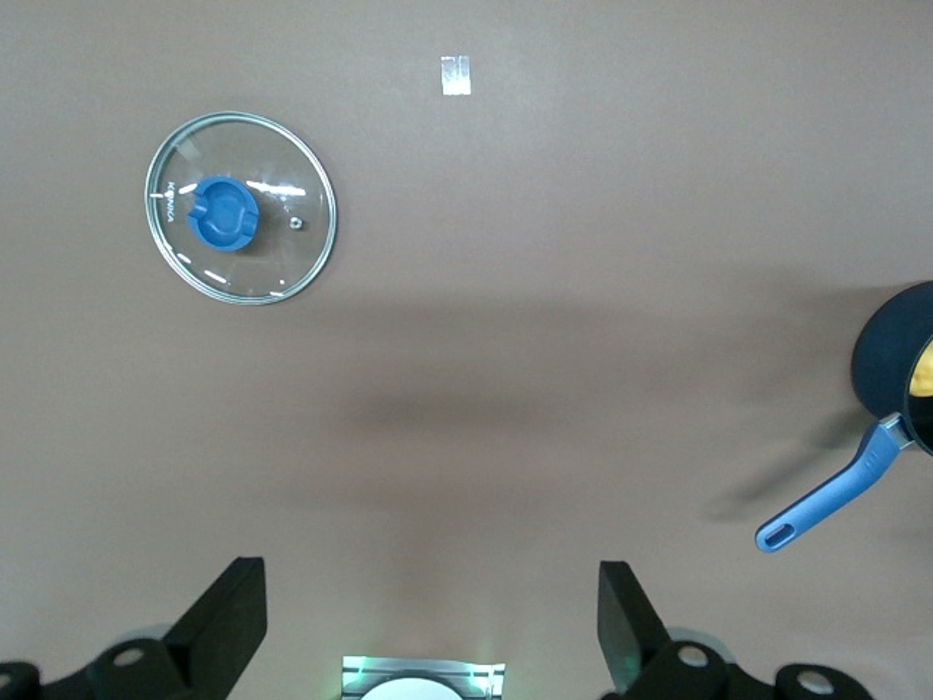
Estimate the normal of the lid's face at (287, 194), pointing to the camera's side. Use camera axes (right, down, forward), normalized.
x=0.01, y=0.30, z=-0.95
